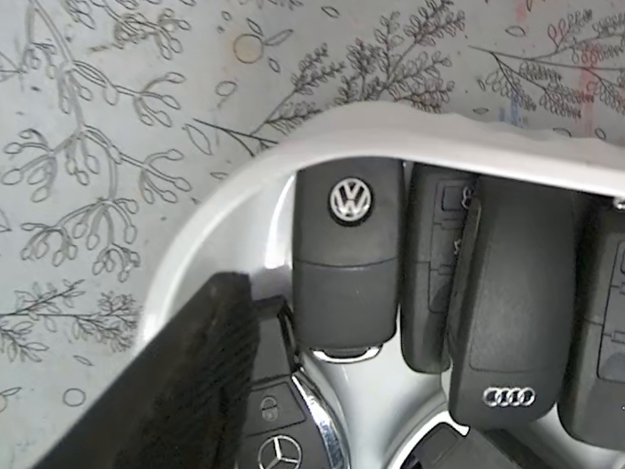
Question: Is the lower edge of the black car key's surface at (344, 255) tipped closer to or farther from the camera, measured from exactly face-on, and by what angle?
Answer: 28° farther.

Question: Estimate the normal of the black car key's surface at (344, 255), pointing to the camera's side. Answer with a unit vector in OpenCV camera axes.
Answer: (-0.05, 0.45, -0.89)

